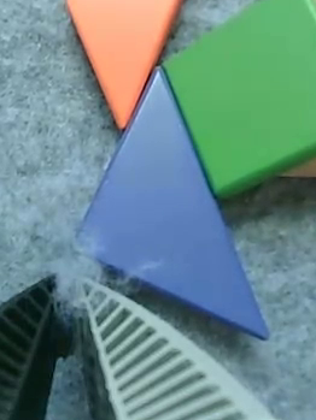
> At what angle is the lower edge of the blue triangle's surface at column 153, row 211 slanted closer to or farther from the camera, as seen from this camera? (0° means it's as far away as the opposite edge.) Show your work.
Normal (right, down, forward): [0.09, -0.10, -0.99]
Result: 6° closer
